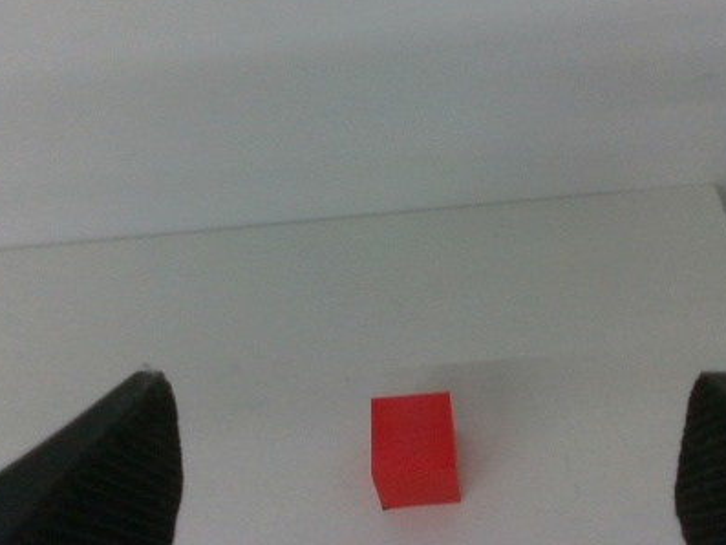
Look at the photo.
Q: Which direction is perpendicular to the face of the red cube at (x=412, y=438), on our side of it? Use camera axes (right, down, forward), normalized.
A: x=-0.13, y=-0.60, z=-0.79
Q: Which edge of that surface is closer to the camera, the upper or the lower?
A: lower
